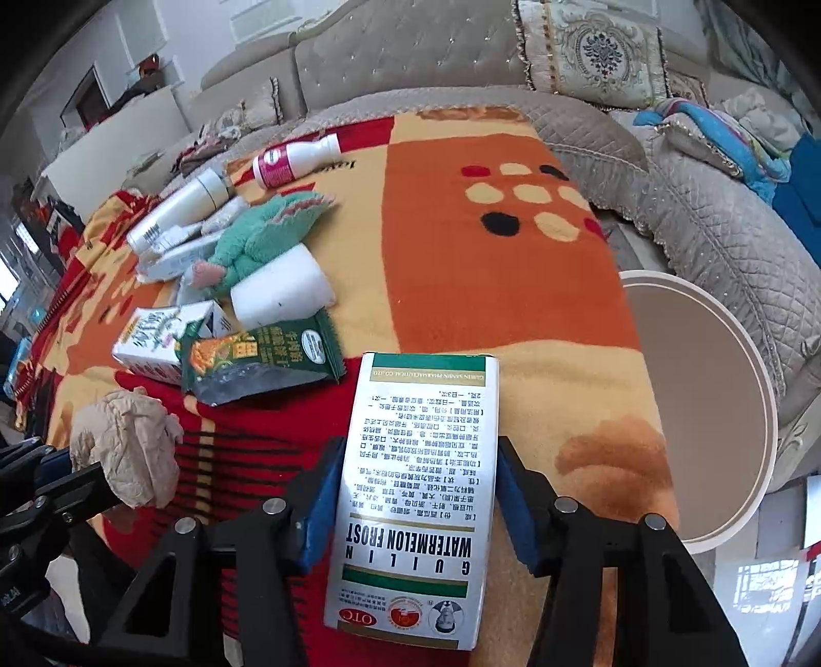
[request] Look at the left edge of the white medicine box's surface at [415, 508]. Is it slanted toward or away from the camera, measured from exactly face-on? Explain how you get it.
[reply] Normal (right, down, forward): [-0.18, -0.50, -0.85]
Result: away from the camera
